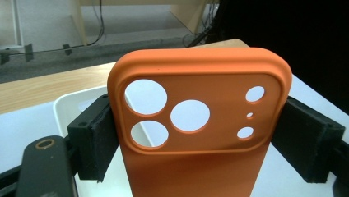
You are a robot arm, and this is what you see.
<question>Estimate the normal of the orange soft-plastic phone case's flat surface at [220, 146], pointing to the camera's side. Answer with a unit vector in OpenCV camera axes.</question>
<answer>x=0.03, y=0.48, z=-0.87</answer>
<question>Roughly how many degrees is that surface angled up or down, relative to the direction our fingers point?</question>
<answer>12 degrees down</answer>
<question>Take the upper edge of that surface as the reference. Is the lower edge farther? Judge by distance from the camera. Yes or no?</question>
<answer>Yes</answer>
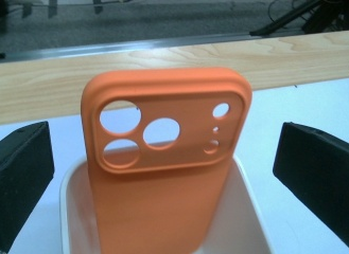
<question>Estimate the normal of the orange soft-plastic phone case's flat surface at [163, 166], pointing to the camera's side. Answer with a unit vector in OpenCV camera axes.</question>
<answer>x=0.27, y=0.58, z=-0.77</answer>
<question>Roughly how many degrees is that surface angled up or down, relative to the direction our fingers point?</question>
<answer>19 degrees down</answer>
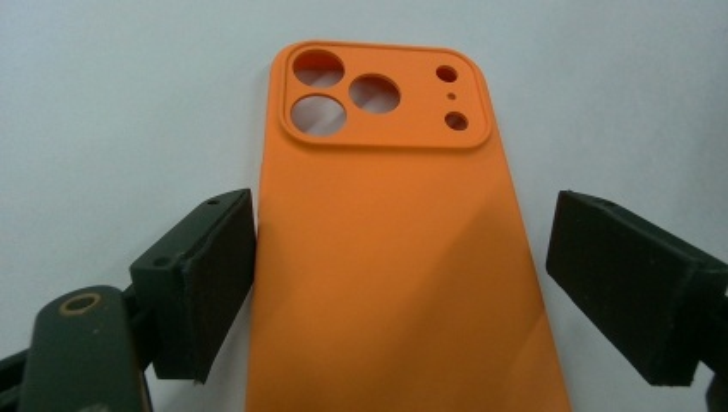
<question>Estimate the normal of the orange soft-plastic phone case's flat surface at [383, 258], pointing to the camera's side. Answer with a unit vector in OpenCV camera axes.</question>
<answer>x=0.11, y=-0.39, z=-0.91</answer>
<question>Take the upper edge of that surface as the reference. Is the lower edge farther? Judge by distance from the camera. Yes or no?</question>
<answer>No</answer>
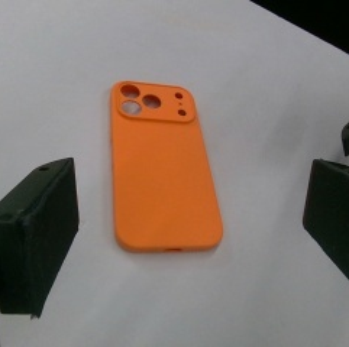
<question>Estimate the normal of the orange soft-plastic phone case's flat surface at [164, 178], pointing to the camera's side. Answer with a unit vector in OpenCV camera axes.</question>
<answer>x=0.26, y=-0.52, z=-0.81</answer>
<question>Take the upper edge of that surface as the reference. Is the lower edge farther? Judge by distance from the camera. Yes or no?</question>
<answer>No</answer>
